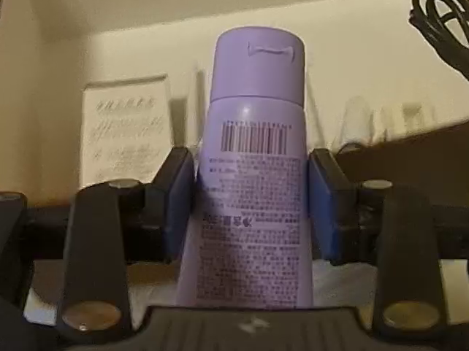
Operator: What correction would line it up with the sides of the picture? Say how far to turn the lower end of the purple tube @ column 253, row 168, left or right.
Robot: turn it 1° right
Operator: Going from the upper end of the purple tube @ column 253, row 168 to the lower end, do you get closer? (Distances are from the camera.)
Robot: yes
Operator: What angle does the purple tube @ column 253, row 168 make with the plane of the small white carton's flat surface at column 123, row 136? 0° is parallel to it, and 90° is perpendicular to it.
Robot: 19°
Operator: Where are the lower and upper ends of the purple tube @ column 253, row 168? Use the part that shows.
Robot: column 251, row 309 and column 254, row 26
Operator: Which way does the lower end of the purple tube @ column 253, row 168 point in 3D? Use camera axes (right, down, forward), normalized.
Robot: [-0.03, 0.97, -0.25]
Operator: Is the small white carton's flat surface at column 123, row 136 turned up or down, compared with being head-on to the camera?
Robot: up
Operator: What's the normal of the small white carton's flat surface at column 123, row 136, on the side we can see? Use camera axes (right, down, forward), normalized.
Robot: [-0.02, -0.56, -0.83]
